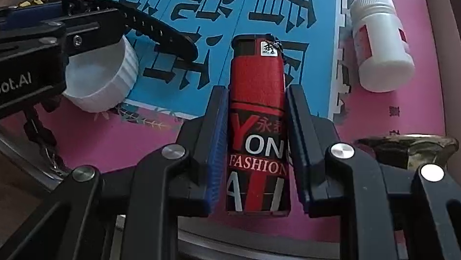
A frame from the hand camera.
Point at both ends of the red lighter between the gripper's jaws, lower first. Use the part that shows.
[257, 216] and [258, 35]
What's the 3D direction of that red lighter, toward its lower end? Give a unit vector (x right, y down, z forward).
(-0.05, 0.97, -0.25)
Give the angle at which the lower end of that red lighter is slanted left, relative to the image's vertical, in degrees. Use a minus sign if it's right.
0
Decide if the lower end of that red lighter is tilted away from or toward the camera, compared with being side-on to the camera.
Toward the camera.
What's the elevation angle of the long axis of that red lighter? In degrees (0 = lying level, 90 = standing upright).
4 degrees.
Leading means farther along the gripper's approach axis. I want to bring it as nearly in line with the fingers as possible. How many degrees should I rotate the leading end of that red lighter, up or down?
Turn it down by 39 degrees.
